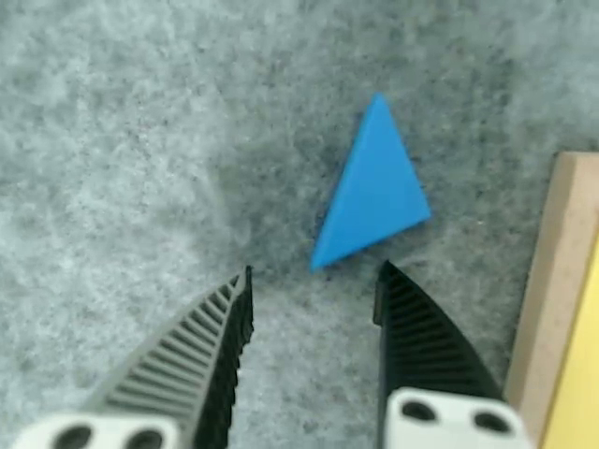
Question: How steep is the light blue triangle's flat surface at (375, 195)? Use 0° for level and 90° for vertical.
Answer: 3°.

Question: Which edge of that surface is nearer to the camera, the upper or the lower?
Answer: Upper.

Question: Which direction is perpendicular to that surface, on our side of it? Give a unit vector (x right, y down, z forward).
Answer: [0.00, 0.24, -0.97]

